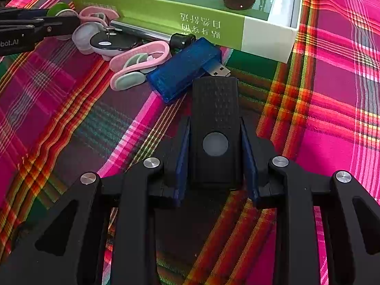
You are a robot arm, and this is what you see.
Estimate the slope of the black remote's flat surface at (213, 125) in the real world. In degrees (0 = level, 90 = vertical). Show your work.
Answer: Normal (right, down, forward): x=-0.16, y=-0.29, z=-0.94
Up: x=-0.12, y=-0.31, z=-0.94
Result: 2°
